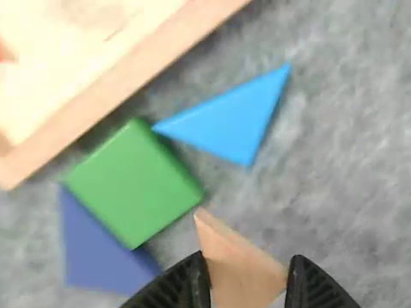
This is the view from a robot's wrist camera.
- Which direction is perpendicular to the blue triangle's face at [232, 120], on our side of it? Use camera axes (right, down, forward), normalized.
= [-0.15, 0.31, -0.94]
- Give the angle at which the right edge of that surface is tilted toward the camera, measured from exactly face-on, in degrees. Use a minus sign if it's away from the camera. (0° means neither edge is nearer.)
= 5
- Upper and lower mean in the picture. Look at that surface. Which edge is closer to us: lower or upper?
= Upper
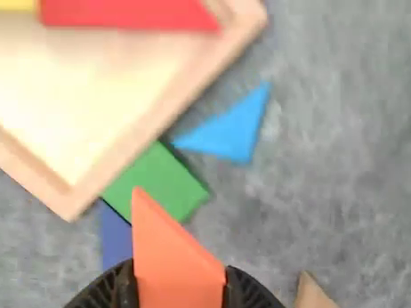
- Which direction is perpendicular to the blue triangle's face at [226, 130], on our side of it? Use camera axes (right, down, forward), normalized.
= [0.11, 0.19, -0.98]
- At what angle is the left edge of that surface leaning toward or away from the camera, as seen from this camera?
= Toward by 9°
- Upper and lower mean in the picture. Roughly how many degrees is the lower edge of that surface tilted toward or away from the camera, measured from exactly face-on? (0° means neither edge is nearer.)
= Away by 8°
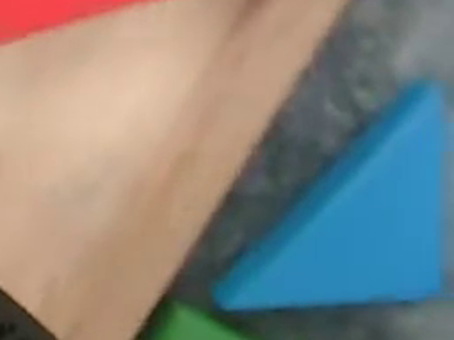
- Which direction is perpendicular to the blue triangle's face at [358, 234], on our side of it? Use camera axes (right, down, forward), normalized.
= [0.35, 0.23, -0.91]
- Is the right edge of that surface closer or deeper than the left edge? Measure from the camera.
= Deeper
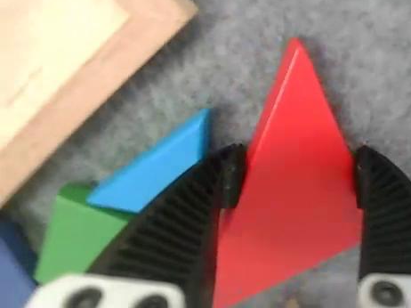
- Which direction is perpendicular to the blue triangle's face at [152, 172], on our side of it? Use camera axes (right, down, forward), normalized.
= [-0.11, 0.59, -0.80]
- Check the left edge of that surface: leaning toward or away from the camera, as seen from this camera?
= Away
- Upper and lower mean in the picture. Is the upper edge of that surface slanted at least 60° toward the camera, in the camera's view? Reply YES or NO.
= NO
